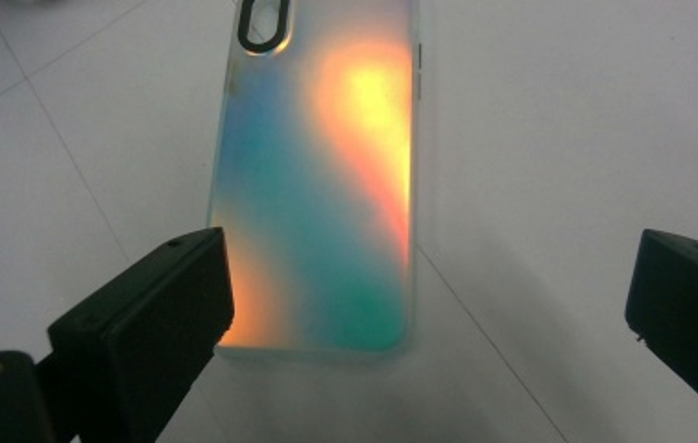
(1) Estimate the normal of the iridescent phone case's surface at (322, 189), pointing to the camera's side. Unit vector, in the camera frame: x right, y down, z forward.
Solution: (-0.18, -0.20, -0.96)
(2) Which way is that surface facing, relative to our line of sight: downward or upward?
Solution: up
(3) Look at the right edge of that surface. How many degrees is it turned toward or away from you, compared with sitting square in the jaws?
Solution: 5 deg toward
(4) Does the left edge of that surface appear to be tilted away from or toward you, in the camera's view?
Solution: away
